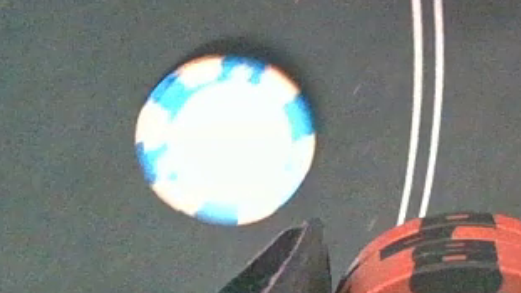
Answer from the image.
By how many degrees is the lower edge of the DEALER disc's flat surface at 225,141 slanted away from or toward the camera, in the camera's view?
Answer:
Away from the camera by 18°
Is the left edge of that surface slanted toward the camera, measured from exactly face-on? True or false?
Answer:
False
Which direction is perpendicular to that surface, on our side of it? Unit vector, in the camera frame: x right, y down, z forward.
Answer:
[-0.25, 0.31, -0.92]
